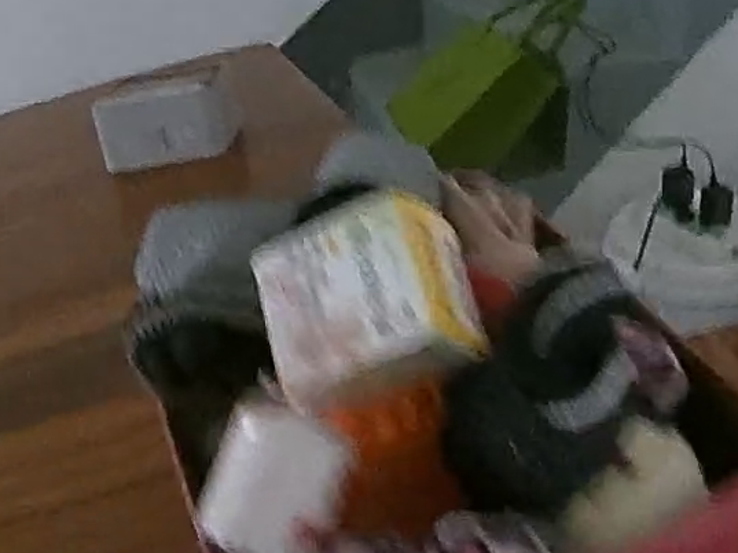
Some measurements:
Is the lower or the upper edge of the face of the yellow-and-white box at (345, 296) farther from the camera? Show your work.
Normal (right, down, forward): x=-0.46, y=-0.26, z=-0.85
Result: The upper edge
